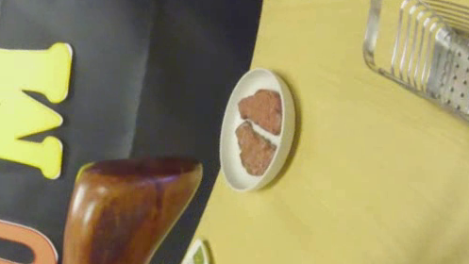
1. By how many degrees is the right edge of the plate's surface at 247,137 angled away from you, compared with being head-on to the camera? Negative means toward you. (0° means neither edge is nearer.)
-57
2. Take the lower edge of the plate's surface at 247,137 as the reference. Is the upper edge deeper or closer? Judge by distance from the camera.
Deeper
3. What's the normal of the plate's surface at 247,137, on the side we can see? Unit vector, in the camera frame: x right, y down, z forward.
(-0.85, -0.15, -0.50)
